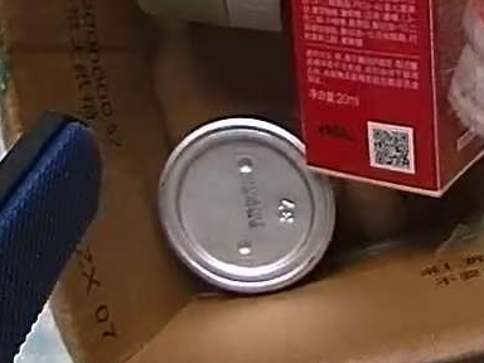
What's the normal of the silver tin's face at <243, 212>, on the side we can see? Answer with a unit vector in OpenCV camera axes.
x=-0.17, y=0.14, z=-0.98
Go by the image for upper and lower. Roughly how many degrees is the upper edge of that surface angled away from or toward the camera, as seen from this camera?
toward the camera by 11 degrees
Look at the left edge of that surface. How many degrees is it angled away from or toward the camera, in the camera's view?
away from the camera by 10 degrees
